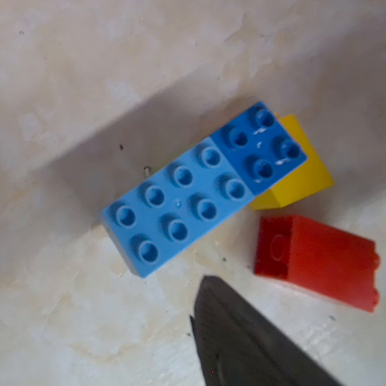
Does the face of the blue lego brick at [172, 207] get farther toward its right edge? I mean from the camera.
Yep.
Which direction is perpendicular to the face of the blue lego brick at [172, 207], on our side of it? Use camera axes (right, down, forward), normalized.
[0.38, -0.11, -0.92]
